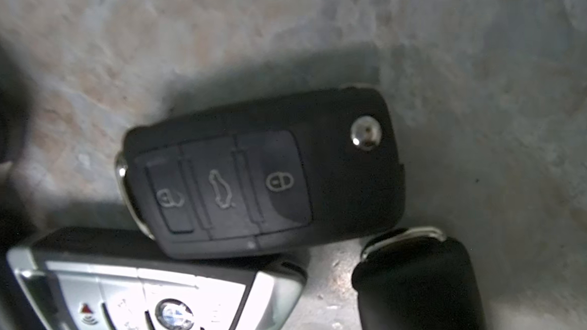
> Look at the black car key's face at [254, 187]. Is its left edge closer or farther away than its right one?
Farther away.
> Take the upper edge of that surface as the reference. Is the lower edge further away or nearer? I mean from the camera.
Further away.
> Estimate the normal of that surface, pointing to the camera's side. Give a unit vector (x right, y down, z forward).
[-0.29, 0.18, -0.94]
